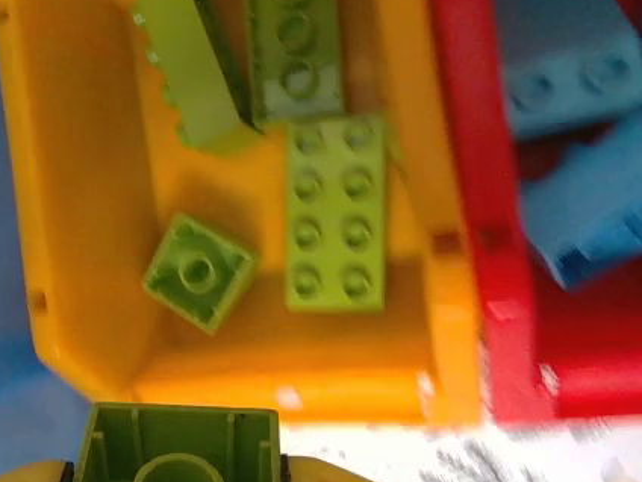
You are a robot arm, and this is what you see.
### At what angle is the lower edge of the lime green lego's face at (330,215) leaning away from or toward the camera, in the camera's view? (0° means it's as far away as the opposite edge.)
toward the camera by 3°

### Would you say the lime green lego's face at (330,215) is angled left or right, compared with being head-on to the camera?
left

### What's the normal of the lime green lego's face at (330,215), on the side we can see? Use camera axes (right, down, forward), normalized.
[-0.19, -0.01, -0.98]

